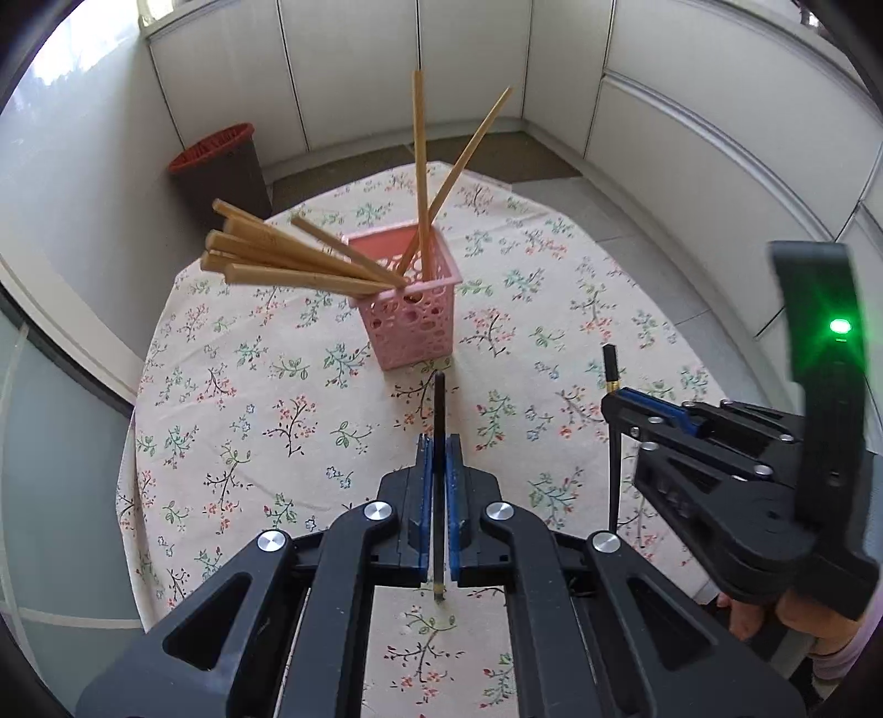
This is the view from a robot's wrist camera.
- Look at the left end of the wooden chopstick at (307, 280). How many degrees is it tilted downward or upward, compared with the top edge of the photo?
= Upward by 7°
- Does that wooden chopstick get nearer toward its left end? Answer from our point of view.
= Yes
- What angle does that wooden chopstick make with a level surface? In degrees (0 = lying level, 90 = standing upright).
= 50°
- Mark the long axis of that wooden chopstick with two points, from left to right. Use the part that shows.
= (224, 272) and (392, 292)
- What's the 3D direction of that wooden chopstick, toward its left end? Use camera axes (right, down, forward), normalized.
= [-0.29, 0.11, -0.95]
